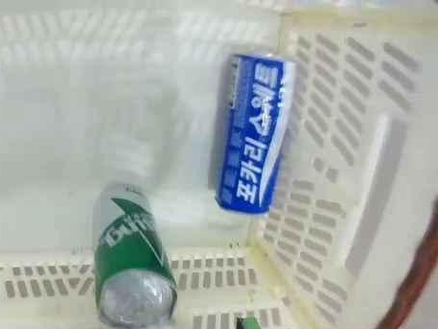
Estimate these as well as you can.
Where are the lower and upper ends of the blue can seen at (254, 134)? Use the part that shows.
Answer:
(241, 213) and (262, 56)
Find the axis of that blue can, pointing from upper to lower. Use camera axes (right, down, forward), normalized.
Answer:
x=-0.12, y=0.94, z=0.31
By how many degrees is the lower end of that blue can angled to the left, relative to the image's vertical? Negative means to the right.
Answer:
8
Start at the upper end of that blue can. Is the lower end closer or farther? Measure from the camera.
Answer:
Farther
